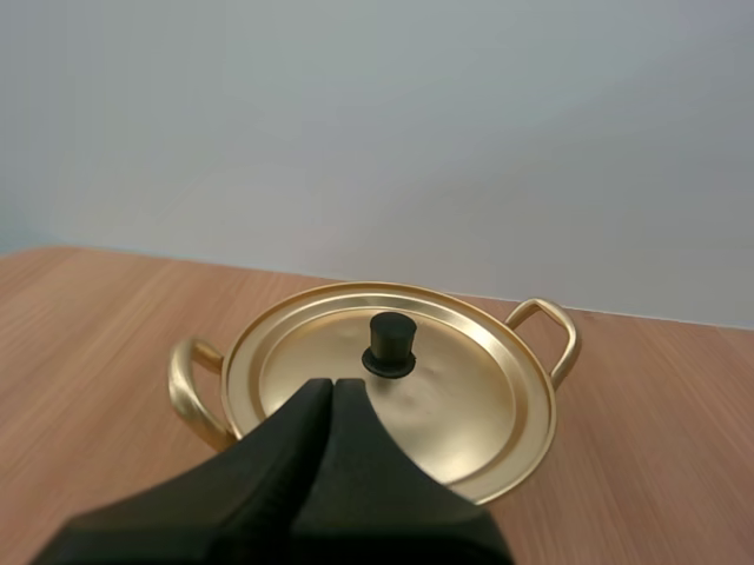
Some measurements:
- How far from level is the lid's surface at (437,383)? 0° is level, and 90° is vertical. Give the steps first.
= Normal (right, down, forward): [0.12, -0.87, -0.48]
Up: [0.11, -0.85, -0.51]
Result: 2°
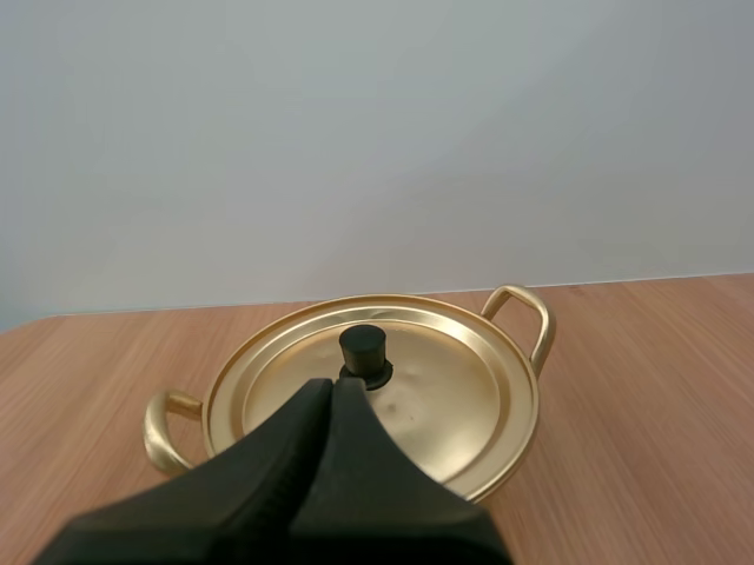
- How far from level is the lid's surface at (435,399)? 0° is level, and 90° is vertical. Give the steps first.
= Normal (right, down, forward): [-0.01, -0.89, -0.46]
Up: [-0.06, -0.87, -0.49]
Result: 3°
